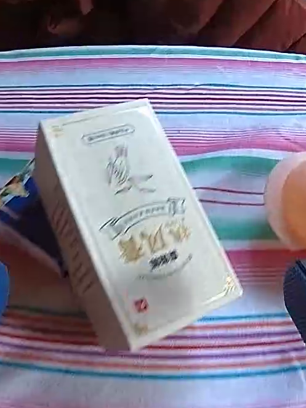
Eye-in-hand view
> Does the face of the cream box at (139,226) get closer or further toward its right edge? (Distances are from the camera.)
further
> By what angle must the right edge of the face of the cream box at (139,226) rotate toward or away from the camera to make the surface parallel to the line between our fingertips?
turn it toward the camera by 19 degrees
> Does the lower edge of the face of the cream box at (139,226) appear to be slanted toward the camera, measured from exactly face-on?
yes
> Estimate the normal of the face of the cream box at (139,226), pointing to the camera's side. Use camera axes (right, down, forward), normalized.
x=0.35, y=-0.34, z=-0.87
